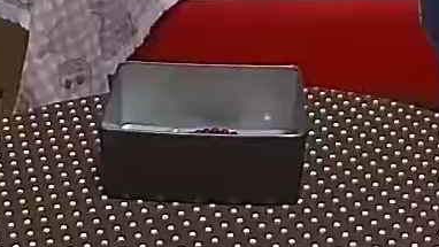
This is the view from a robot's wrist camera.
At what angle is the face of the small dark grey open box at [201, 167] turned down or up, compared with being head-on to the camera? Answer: down by 40 degrees
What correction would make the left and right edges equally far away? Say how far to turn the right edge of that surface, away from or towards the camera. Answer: turn it away from the camera by 4 degrees
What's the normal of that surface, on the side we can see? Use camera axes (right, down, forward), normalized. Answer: [-0.03, 0.60, -0.80]
